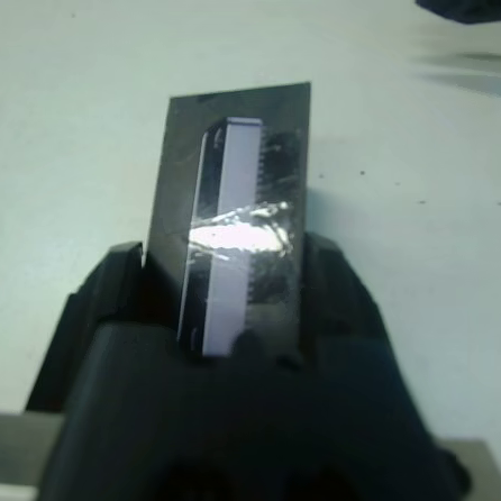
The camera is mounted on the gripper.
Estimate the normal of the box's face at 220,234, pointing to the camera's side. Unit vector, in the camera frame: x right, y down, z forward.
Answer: [-0.11, -0.35, -0.93]
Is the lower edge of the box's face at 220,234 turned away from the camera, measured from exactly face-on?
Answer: no
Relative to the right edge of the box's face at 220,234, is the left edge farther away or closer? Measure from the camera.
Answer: farther away
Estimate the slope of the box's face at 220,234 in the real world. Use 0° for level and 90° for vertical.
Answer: 8 degrees
